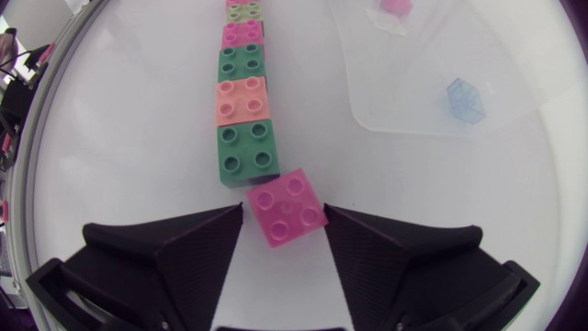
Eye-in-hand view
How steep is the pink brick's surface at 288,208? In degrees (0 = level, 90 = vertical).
6 deg
